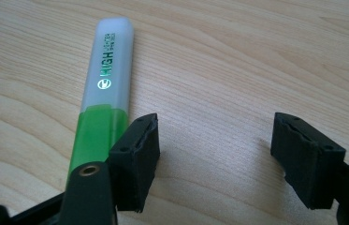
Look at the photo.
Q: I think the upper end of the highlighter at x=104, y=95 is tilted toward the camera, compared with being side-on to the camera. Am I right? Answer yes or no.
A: No
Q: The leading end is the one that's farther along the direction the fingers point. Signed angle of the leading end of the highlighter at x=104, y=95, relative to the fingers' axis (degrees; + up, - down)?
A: 40
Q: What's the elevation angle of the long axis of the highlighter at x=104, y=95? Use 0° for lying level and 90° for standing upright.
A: 1 degree
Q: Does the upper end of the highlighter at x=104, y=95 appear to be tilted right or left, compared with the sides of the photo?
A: Right
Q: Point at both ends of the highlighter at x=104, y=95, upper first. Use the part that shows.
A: x=117, y=15 and x=92, y=174
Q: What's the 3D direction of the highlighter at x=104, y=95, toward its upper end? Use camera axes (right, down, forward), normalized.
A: (-0.06, -0.84, 0.53)
